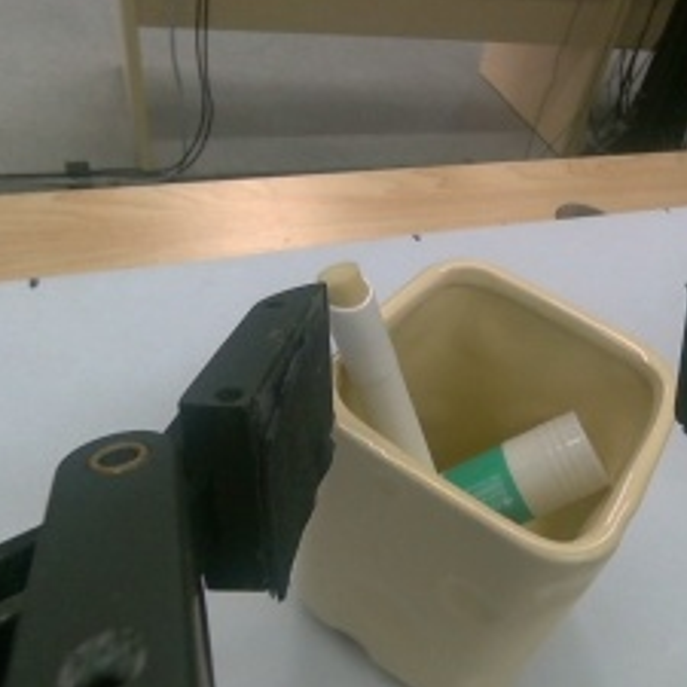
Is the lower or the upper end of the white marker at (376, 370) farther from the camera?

the lower end

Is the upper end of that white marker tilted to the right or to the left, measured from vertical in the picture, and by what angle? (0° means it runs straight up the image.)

23° to the left

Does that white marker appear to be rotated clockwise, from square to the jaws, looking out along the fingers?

no

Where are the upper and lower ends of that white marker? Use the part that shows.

(333, 266) and (419, 473)

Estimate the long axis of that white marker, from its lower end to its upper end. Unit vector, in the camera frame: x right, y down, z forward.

(-0.36, -0.83, -0.44)

